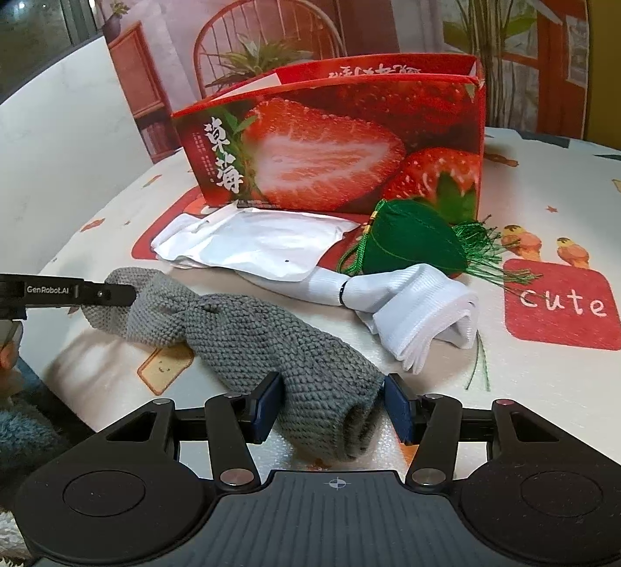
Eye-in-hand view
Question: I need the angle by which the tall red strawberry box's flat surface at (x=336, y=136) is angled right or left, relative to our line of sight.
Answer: Left by 24°

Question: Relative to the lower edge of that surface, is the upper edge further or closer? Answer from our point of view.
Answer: Closer

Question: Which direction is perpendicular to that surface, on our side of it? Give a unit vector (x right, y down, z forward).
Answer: x=-0.43, y=0.69, z=-0.59

